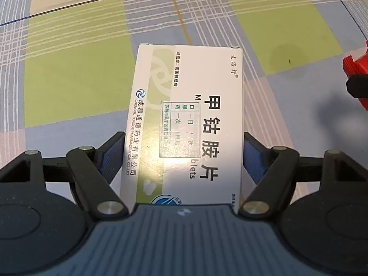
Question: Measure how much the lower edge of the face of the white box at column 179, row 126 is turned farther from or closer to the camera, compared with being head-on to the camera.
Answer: closer to the camera by 11 degrees

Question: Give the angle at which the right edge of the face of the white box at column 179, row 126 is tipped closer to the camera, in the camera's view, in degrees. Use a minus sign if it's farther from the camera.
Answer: 3

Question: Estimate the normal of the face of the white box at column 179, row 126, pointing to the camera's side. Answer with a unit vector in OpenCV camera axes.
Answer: x=-0.03, y=-0.14, z=-0.99

